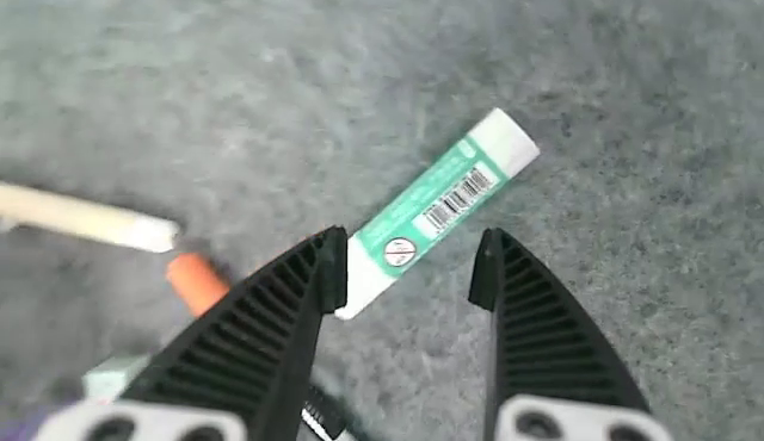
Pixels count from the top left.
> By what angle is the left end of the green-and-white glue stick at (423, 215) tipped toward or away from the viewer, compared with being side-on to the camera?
8 degrees away.
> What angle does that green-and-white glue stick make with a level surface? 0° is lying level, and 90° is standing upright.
0 degrees.
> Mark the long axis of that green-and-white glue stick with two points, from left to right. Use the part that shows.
(329, 307) and (516, 124)
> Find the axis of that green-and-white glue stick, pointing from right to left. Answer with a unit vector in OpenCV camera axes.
[-0.70, 0.69, 0.18]
